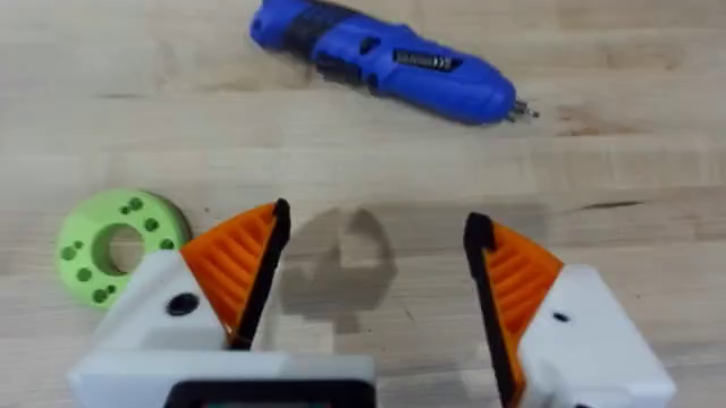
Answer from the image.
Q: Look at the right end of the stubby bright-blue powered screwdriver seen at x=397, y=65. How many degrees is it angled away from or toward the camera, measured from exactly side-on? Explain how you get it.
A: Ends: right x=538, y=115; left x=253, y=15
Axis, left to right (right, down, forward): (0.94, 0.34, -0.03)
Result: 4° toward
